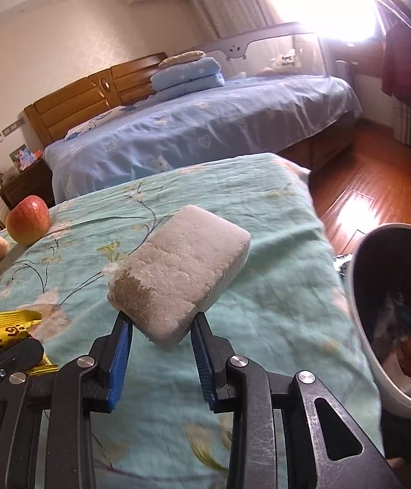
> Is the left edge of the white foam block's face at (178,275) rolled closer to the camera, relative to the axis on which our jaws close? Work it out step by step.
Normal (right, down, forward): (0.00, -0.61, -0.79)
Line between the fingertips: (0.98, 0.01, 0.20)
Result: No
